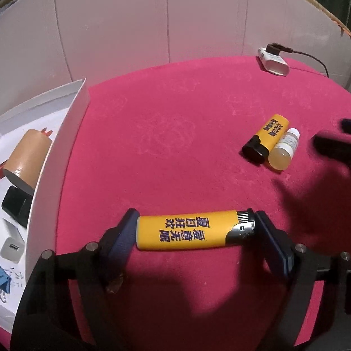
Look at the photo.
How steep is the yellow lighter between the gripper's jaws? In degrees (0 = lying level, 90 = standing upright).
1 degree
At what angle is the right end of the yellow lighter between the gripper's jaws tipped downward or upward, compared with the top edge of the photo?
7 degrees up
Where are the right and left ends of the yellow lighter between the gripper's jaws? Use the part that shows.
(255, 222) and (135, 235)
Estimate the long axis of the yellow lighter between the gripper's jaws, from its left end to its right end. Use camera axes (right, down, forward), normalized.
(0.99, -0.10, -0.04)
